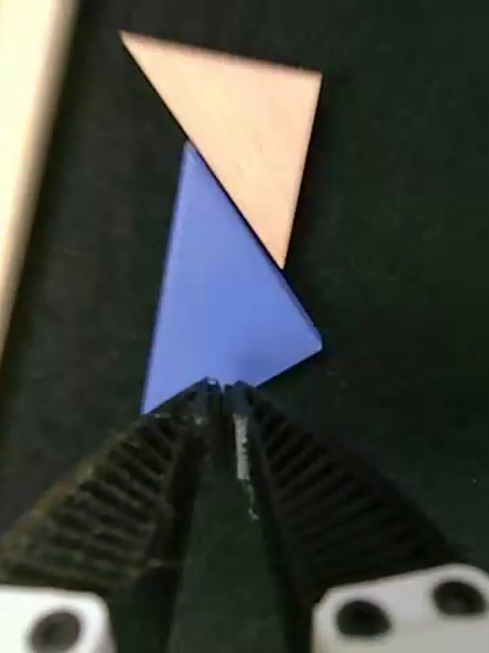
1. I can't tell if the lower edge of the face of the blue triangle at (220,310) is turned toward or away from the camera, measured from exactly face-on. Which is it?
Away from the camera
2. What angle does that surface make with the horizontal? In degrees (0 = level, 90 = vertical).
6°
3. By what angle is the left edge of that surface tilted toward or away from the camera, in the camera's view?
Away from the camera by 7°
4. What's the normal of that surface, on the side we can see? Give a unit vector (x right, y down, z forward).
(-0.07, 0.41, -0.91)
